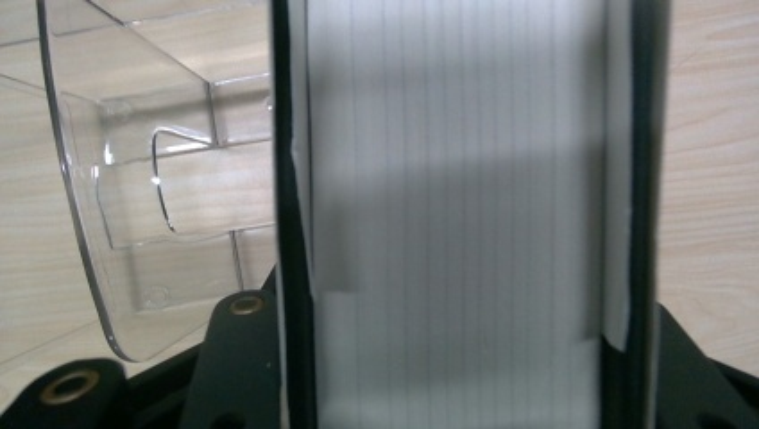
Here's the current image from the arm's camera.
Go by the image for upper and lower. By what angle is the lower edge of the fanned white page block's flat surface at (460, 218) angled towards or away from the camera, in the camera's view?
away by 6 deg
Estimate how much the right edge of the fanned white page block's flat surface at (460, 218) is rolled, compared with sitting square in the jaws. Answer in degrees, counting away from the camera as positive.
-2
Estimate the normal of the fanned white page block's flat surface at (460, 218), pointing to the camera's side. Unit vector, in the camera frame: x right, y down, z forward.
(-0.03, 0.08, -1.00)
